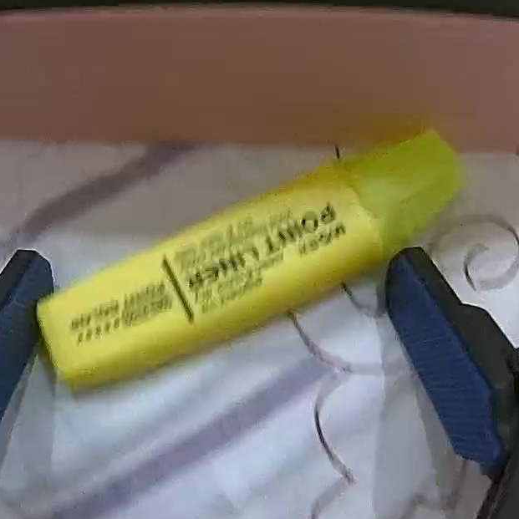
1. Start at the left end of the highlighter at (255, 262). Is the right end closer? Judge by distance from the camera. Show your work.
Ends: right (455, 148); left (47, 358)
Axis, left to right (right, down, forward): (0.88, -0.46, 0.16)
Result: No
